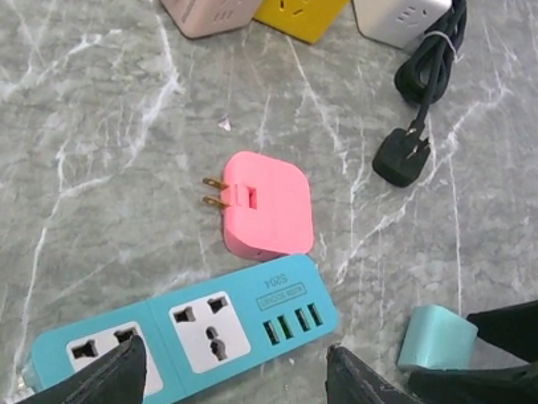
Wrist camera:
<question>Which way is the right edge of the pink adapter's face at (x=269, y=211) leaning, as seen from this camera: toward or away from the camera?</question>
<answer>Away.</answer>
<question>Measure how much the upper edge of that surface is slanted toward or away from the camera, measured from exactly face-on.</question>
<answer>30° away.</answer>
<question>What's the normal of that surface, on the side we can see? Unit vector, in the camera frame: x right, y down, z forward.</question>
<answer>(0.47, -0.46, -0.75)</answer>
